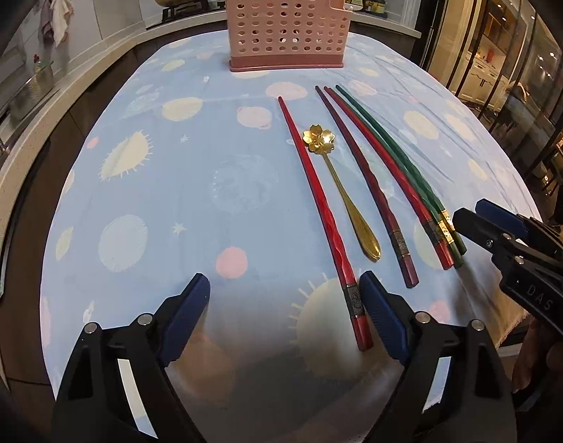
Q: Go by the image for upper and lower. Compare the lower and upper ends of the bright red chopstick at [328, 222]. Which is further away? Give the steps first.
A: Ends: upper [279, 97]; lower [366, 349]
Axis, lower to upper (right, down, forward): (-0.20, -0.86, 0.47)
Result: upper
